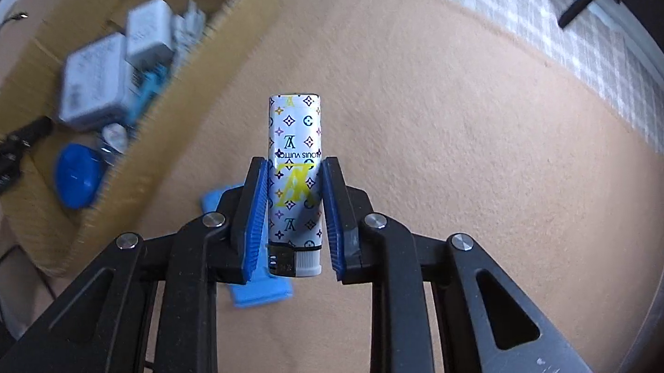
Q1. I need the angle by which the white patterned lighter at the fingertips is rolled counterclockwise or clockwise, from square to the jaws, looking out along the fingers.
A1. 1° clockwise

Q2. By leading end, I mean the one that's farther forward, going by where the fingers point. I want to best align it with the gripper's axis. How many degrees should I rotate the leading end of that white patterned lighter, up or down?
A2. Turn it 60° down

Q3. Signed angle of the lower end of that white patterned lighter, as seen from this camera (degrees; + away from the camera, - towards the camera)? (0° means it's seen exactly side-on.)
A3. 4

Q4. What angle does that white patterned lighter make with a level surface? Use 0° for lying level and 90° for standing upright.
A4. 8°

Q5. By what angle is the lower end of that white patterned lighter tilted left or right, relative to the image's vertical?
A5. 1° left

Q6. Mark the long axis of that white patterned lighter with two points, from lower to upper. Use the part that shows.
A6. (291,277) and (295,93)

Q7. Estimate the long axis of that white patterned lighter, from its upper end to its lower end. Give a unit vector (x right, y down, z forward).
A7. [-0.01, 1.00, 0.06]

